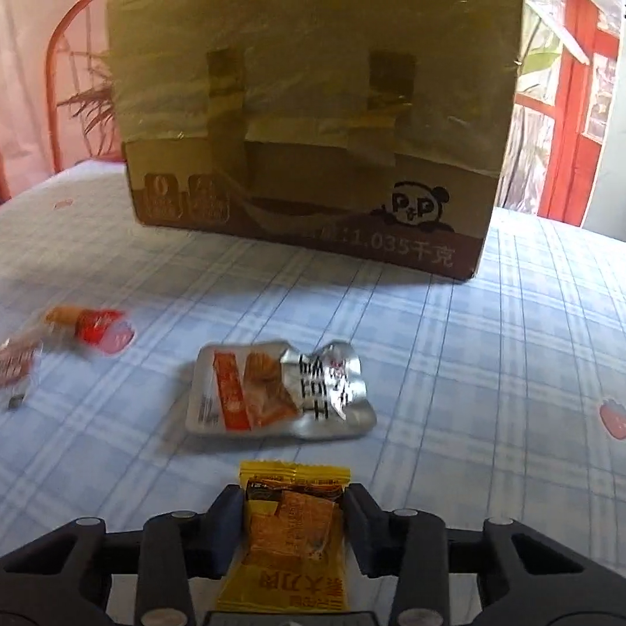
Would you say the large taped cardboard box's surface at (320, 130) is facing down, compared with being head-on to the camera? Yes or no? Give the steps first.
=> Normal (right, down, forward): [-0.33, 0.55, -0.77]
Result: yes
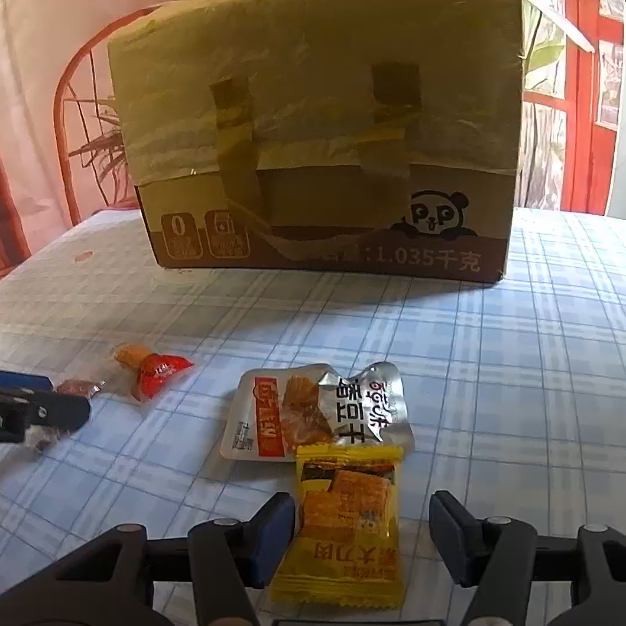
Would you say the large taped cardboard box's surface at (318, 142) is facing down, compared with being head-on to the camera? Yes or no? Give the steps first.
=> Normal (right, down, forward): [-0.32, 0.54, -0.78]
Result: yes
